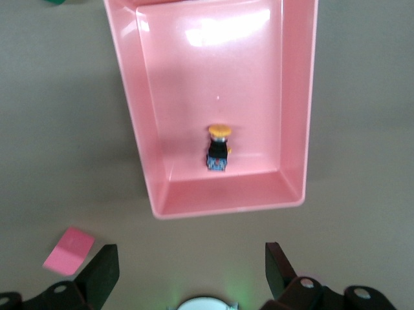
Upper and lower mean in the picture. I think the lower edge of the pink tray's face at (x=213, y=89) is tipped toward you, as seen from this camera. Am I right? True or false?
False.

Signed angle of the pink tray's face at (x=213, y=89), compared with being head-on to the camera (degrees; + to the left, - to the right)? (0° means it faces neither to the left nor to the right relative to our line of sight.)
-2

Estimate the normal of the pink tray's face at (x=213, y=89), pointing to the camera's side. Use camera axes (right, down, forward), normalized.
x=0.02, y=0.42, z=-0.91

